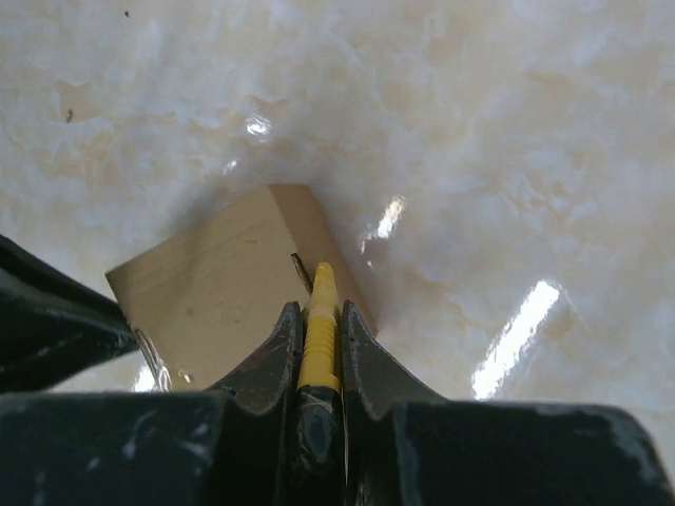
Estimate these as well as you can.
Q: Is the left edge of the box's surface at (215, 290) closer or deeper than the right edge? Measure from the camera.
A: Deeper
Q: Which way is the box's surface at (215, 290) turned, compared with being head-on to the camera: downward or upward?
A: Down
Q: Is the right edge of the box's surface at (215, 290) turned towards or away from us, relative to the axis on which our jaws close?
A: Towards
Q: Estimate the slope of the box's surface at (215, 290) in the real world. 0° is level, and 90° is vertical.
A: 1 deg
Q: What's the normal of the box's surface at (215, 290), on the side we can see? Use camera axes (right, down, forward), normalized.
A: x=-0.22, y=0.11, z=-0.97
